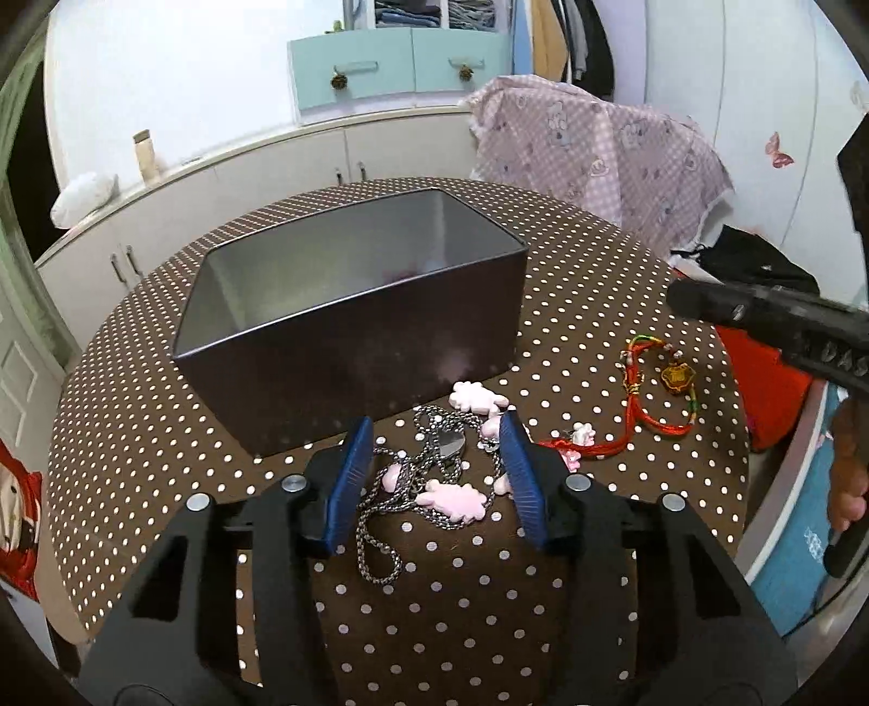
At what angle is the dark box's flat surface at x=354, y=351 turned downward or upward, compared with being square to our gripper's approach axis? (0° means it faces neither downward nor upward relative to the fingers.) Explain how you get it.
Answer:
Normal (right, down, forward): x=0.41, y=0.63, z=-0.66
Fingers: x=-0.01, y=-0.32, z=0.95
Result: Downward by 25°.
